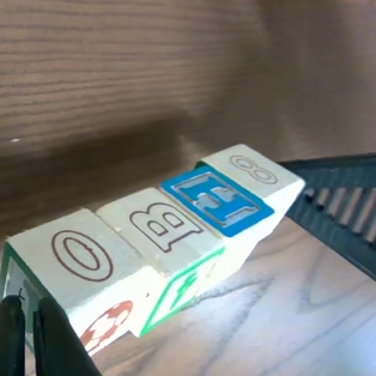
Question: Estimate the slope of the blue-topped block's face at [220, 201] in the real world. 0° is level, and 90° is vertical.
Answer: 53 deg.

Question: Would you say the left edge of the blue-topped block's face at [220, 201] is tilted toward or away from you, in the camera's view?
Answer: Toward me.

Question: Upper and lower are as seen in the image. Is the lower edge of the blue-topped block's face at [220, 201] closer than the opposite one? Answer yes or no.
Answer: Yes.

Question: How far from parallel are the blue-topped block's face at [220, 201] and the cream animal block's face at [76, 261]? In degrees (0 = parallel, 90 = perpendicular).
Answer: 2 deg.

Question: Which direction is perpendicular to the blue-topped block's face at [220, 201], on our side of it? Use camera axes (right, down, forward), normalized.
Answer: (0.40, -0.74, -0.55)

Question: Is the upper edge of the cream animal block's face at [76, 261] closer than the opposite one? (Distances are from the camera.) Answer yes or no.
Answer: No.

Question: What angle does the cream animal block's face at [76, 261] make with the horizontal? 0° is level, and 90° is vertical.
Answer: 54 deg.

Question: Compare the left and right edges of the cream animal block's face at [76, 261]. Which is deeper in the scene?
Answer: The right edge.

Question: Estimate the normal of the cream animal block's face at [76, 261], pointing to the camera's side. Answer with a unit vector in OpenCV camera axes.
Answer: (0.36, -0.74, -0.57)

